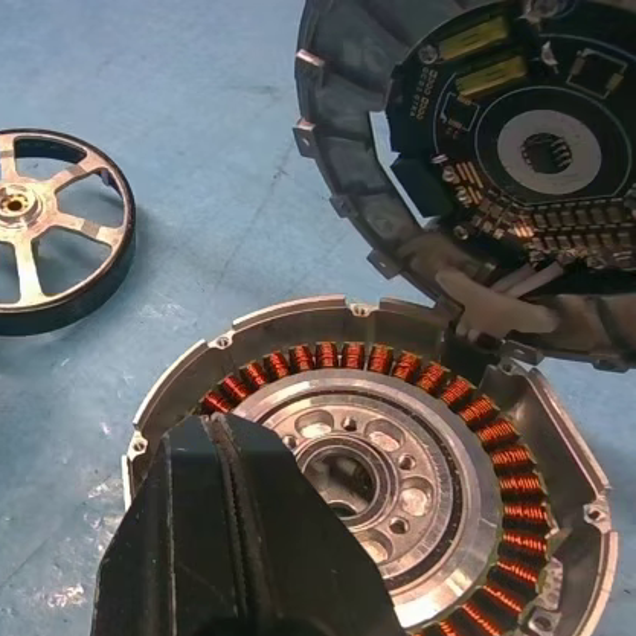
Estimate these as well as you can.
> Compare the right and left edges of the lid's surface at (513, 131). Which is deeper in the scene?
the left edge
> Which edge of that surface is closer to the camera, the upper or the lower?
the upper edge
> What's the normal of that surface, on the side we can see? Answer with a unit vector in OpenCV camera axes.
x=-0.59, y=0.68, z=-0.44
